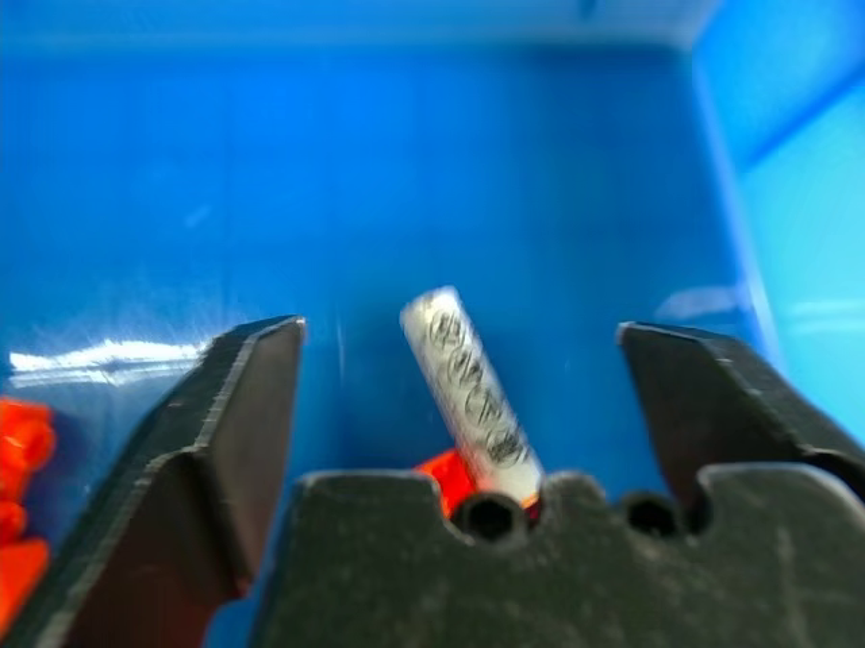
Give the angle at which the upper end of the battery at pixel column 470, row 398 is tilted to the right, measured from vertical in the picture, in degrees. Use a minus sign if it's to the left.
-26
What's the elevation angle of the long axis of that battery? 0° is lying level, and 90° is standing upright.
0°.
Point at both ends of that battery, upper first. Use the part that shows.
column 420, row 295 and column 523, row 508
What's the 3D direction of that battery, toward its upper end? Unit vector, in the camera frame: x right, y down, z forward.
x=-0.42, y=-0.88, z=0.21
